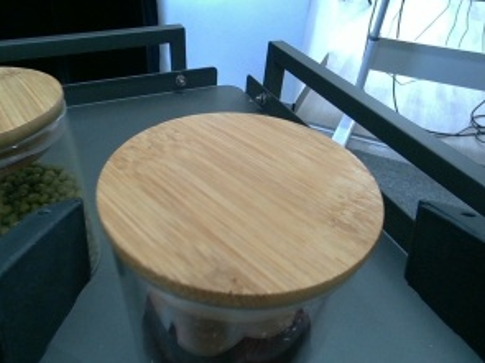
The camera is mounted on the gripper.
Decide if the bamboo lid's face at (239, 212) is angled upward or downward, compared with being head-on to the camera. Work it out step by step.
Normal (right, down, forward): (0.07, -0.78, -0.62)
Result: upward
